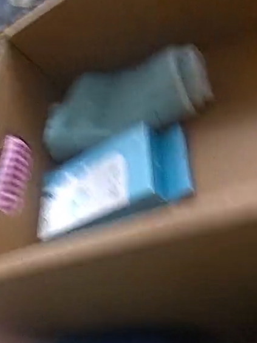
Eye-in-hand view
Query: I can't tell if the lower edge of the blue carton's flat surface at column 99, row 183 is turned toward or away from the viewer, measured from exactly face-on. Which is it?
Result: toward
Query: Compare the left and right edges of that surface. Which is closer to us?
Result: the right edge
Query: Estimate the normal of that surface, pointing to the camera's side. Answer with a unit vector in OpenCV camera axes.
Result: (-0.57, -0.59, -0.58)
